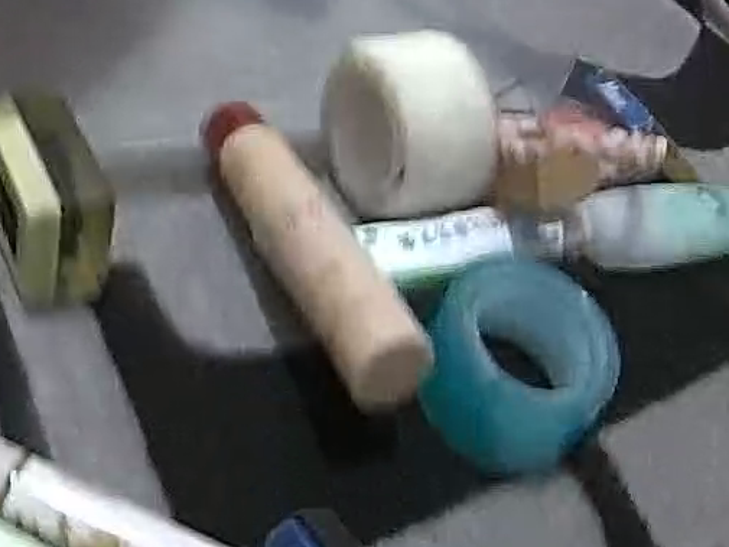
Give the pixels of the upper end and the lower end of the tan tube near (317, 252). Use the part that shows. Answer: (219, 108) and (407, 401)
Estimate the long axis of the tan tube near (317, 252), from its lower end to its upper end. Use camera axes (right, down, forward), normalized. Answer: x=-0.42, y=-0.59, z=0.69
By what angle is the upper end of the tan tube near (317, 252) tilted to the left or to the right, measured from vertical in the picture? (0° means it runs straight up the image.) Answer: to the left by 33°
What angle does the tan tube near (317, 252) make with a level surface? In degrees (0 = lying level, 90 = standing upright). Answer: 11°
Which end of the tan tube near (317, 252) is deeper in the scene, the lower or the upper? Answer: the upper end
